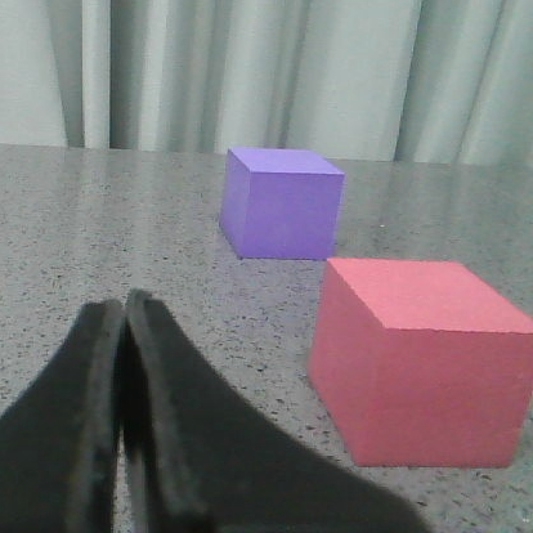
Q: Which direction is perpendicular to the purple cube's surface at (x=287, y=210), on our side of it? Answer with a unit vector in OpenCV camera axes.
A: [0.26, 0.43, -0.86]
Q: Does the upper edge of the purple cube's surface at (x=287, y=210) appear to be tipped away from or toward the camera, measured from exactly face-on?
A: toward
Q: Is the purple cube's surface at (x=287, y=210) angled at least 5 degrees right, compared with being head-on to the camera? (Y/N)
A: Y
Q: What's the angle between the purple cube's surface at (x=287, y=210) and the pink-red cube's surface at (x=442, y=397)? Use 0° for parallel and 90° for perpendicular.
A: 3 degrees
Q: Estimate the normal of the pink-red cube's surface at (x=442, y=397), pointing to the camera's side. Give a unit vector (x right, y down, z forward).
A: [0.22, 0.43, -0.88]
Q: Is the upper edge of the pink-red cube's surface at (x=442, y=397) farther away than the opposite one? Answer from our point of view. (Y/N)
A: N
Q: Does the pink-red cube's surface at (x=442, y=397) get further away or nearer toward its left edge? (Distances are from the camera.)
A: nearer
